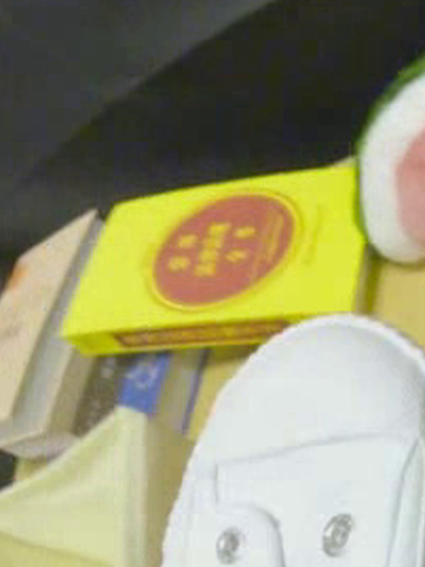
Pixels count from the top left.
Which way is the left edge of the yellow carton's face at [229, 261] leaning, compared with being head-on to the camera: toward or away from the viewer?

away

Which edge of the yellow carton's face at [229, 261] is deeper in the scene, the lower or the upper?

the upper edge

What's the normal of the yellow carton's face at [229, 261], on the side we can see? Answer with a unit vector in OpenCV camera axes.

x=-0.47, y=-0.57, z=-0.67

